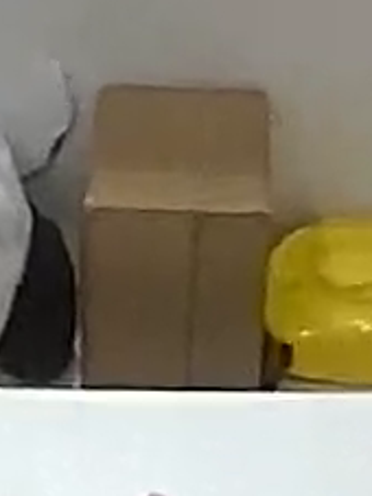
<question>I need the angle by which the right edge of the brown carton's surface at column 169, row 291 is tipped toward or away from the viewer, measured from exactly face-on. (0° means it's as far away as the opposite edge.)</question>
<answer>toward the viewer by 4 degrees</answer>
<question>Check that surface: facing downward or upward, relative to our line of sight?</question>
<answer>downward</answer>
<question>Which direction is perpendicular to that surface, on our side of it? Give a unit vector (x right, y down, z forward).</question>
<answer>(-0.04, 0.50, -0.87)</answer>
